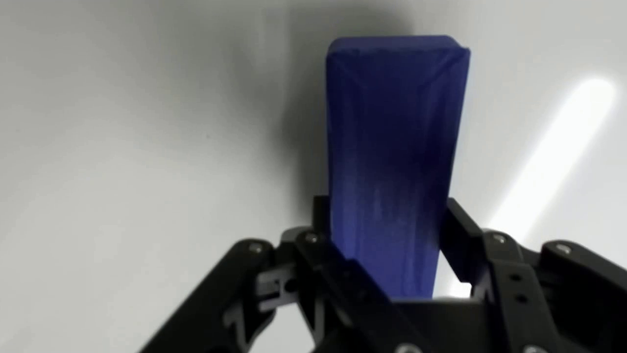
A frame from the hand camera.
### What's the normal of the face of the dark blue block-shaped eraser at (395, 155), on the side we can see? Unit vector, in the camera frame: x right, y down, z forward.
[-0.06, 0.39, -0.92]

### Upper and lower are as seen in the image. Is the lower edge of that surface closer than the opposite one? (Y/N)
N

